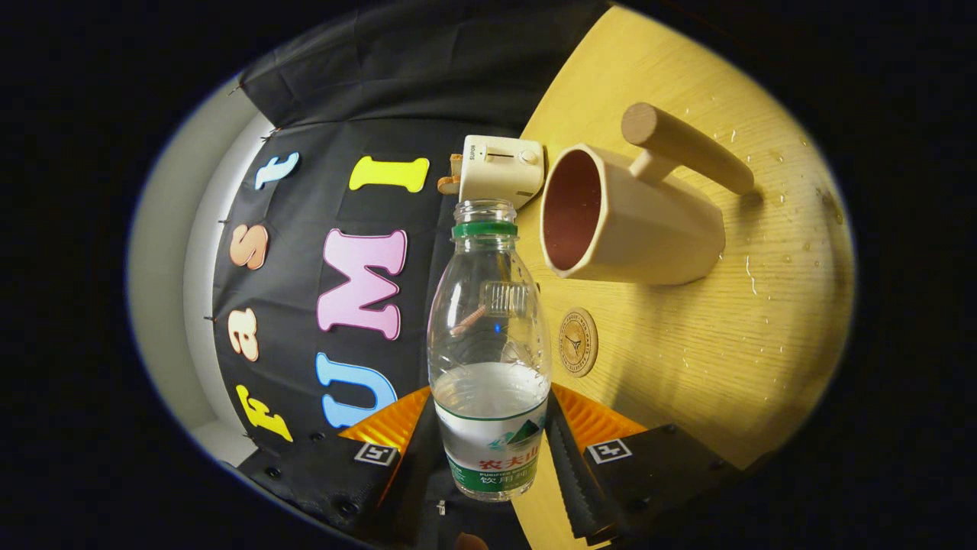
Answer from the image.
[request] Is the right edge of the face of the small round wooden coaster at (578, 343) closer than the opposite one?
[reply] yes
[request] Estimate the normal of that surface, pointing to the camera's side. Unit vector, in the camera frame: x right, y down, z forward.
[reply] [-0.98, -0.05, -0.18]
